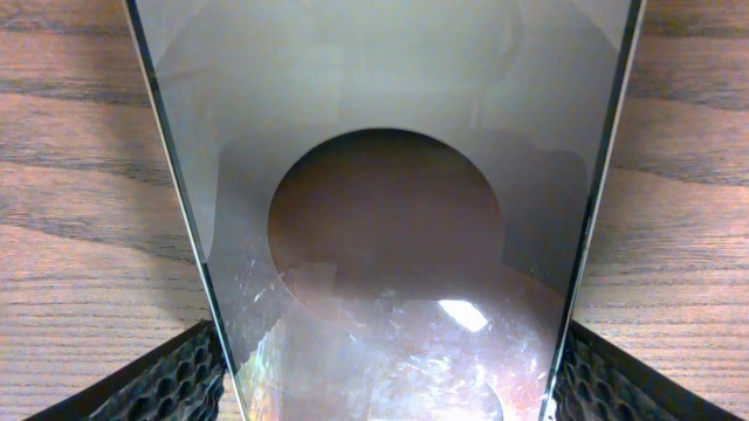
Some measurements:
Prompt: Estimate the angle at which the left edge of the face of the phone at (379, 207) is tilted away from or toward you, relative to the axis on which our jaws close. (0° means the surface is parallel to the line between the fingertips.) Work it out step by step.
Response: Normal (right, down, forward): [-0.01, 0.38, -0.92]
Line between the fingertips: [1.00, 0.01, -0.01]
Result: 0°

